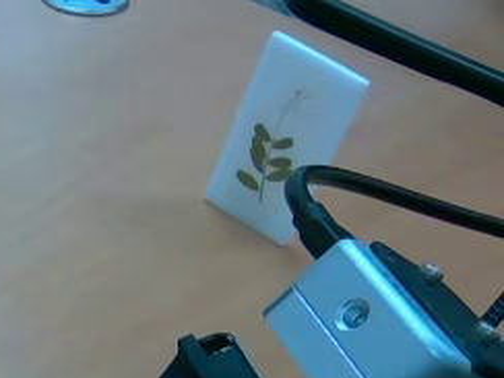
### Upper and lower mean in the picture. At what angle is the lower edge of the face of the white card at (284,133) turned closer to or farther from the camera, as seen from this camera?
1 degree farther from the camera.

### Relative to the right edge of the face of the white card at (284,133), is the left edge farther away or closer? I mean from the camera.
Farther away.

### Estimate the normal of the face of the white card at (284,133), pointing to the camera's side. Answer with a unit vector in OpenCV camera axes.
(-0.61, 0.05, -0.79)

